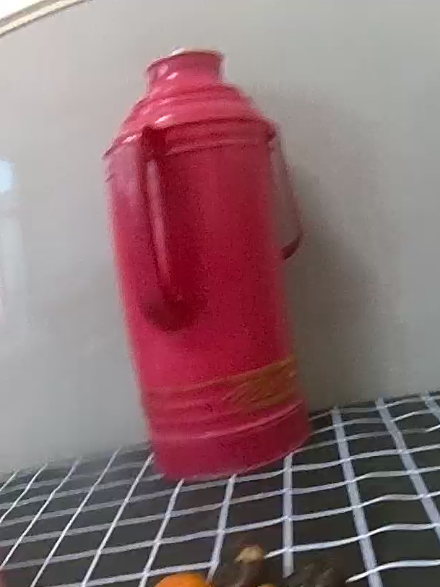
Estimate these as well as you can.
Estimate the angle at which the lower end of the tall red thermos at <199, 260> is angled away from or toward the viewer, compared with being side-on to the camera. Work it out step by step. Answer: Ends: lower <240, 473>; upper <181, 49>
Axis, upper to lower (right, down, forward): (0.18, 0.98, 0.09)
Result: away from the viewer by 2°
